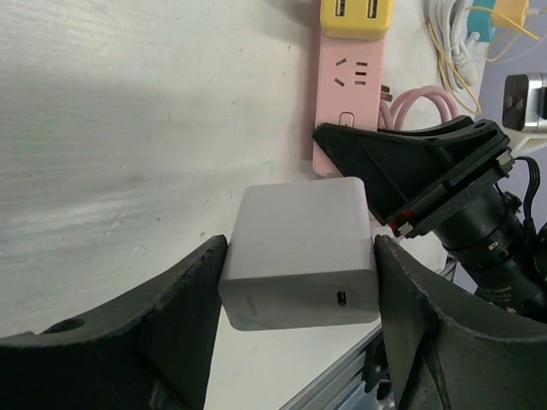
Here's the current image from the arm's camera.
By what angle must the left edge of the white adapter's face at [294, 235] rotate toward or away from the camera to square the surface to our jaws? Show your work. Normal (right, down, forward): (-0.14, -0.82, -0.55)
Line between the fingertips: (0.99, 0.01, -0.11)
Result: turn it toward the camera by 5 deg
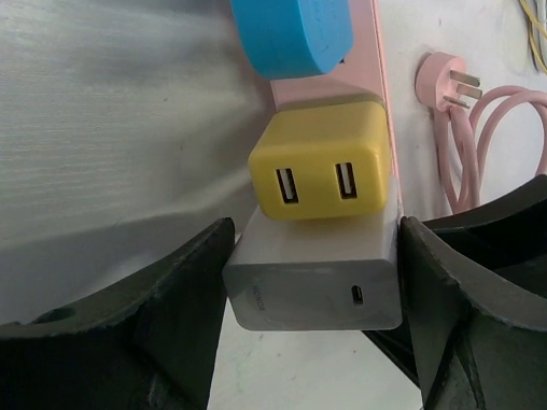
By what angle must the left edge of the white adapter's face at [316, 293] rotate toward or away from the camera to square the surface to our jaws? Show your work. Normal (right, down, forward): (-0.21, 0.52, -0.83)
Line between the fingertips: (0.99, 0.01, -0.14)
Result: turn it toward the camera by 5 deg
